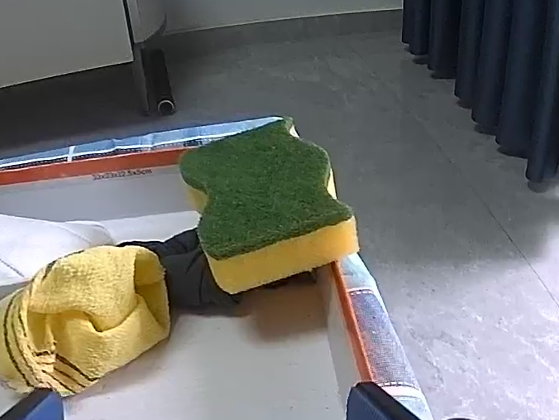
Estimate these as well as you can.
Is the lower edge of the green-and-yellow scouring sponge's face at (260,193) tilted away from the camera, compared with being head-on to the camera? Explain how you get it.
Normal (right, down, forward): [-0.21, -0.78, -0.58]
Result: no
